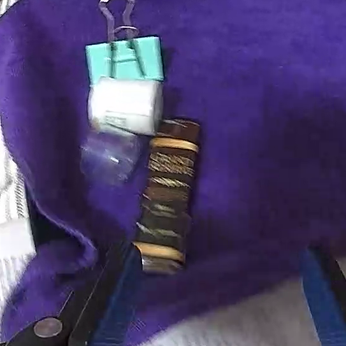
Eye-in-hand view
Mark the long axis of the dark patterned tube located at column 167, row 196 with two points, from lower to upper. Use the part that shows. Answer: column 154, row 274 and column 182, row 118
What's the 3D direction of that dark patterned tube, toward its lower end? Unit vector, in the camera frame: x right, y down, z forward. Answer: [-0.16, 0.86, -0.48]
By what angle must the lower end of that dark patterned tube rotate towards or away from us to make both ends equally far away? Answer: Turn it away from us by 26°
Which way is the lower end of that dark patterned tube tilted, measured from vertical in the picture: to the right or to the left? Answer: Left
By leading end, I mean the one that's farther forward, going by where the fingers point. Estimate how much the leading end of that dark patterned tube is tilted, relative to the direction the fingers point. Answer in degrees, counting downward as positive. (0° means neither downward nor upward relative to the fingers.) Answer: -42
